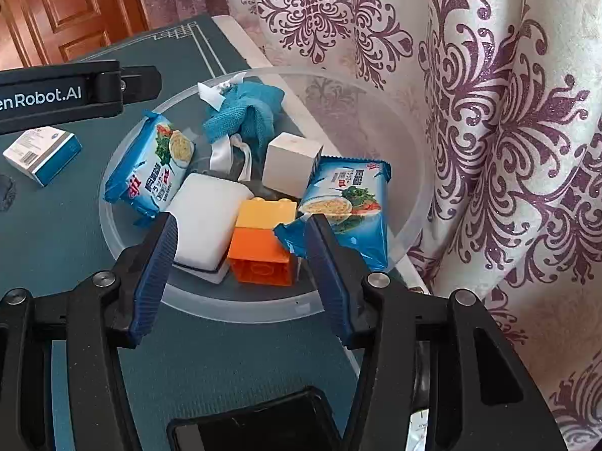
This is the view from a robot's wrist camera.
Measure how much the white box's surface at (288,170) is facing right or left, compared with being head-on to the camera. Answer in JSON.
{"direction": "left", "degrees": 17}
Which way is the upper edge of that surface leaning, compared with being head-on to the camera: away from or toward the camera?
toward
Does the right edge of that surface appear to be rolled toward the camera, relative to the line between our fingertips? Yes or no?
yes
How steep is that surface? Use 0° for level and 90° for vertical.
58 degrees
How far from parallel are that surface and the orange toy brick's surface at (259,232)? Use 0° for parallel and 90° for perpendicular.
58 degrees
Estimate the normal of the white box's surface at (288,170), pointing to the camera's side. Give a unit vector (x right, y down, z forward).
x=-0.26, y=0.40, z=-0.88
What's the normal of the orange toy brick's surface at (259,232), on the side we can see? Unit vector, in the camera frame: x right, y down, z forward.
x=-0.02, y=-0.55, z=-0.84
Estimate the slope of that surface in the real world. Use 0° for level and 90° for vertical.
1 degree
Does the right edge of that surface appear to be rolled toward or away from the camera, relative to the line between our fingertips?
toward
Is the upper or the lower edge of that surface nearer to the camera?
lower
